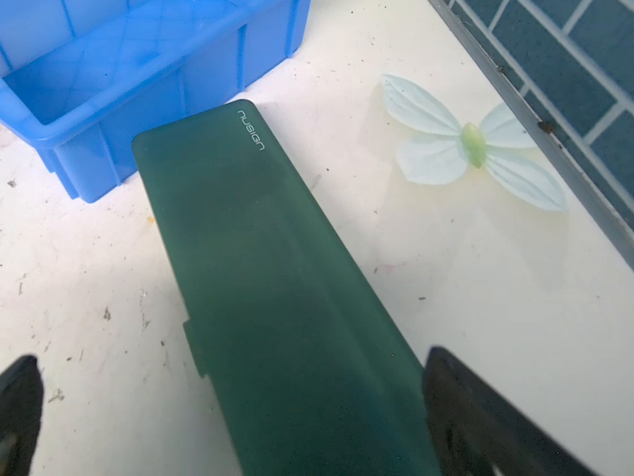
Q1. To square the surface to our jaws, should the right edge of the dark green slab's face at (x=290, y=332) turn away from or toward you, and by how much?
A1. turn it 1° away from me

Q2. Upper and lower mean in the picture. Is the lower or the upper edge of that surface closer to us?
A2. the lower edge

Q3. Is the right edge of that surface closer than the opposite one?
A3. no

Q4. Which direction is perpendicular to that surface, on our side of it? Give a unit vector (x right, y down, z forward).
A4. [0.19, -0.44, -0.87]

